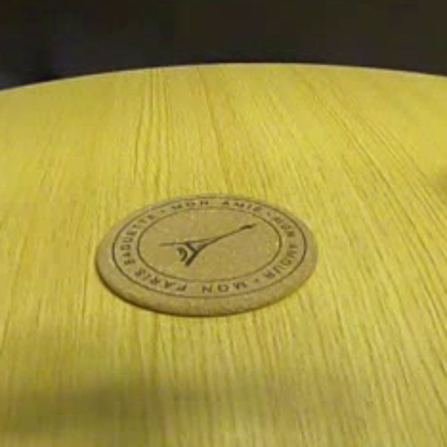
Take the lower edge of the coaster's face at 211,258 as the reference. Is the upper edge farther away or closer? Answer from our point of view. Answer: farther away
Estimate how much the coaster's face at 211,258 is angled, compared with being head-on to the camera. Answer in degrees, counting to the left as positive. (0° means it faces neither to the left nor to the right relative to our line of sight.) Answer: 1
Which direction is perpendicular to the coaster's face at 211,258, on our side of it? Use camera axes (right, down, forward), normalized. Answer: (0.00, -0.83, -0.56)
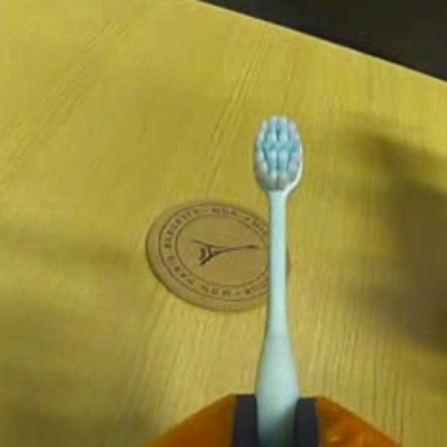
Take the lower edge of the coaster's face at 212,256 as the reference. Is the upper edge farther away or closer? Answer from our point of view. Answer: farther away
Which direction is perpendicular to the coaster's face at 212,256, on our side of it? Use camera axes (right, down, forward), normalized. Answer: (0.24, -0.63, -0.74)
